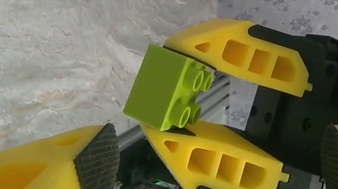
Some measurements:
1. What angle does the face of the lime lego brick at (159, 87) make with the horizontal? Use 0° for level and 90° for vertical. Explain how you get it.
Normal (right, down, forward): (-0.37, 0.02, -0.93)
Up: (0.85, 0.18, -0.50)
Result: 81°
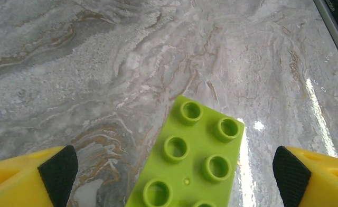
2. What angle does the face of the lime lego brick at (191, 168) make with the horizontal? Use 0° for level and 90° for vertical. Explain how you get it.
Normal (right, down, forward): (0.15, -0.51, -0.85)
Up: (0.16, -0.46, -0.87)
Result: 3°
